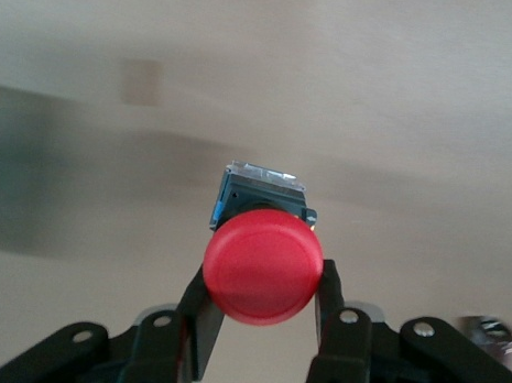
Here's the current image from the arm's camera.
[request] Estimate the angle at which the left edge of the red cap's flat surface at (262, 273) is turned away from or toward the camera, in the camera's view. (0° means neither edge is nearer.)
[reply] 0°
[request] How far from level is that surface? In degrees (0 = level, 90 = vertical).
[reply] 3°
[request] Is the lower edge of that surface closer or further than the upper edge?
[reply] further
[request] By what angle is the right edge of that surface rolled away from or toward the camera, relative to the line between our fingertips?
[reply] away by 5°
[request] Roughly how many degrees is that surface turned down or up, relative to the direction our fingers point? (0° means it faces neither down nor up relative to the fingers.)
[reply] down by 2°
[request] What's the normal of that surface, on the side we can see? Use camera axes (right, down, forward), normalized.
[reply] x=-0.01, y=0.28, z=-0.96
